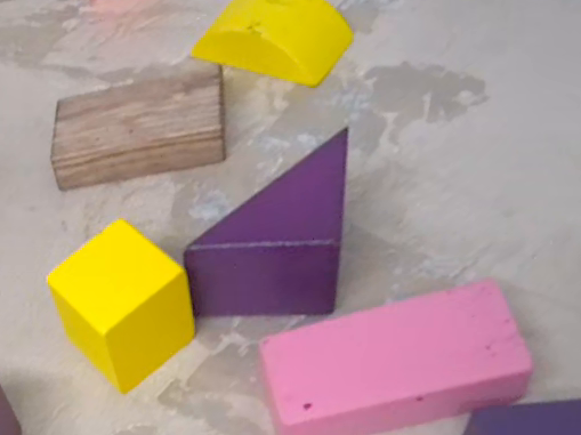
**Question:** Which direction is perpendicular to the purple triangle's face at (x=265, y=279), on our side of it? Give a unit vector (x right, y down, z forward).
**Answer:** [-0.03, 0.70, -0.72]

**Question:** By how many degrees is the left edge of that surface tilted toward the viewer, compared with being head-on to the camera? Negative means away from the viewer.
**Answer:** -5

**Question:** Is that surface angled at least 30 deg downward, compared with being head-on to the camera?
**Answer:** yes

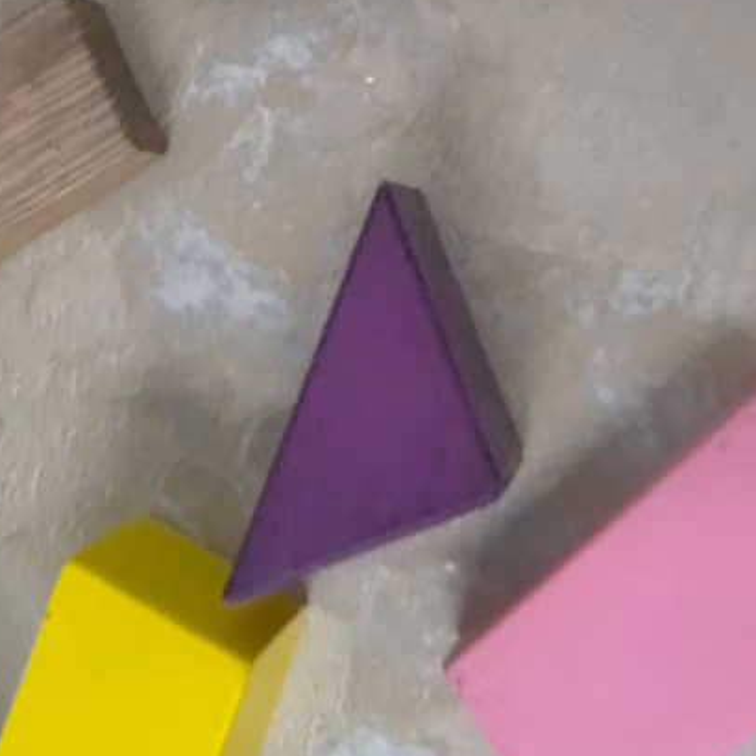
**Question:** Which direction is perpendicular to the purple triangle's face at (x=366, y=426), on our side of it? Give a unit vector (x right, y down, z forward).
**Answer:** [-0.20, 0.09, -0.98]

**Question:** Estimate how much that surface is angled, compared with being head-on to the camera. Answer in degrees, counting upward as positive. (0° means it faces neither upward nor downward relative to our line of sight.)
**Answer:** -7

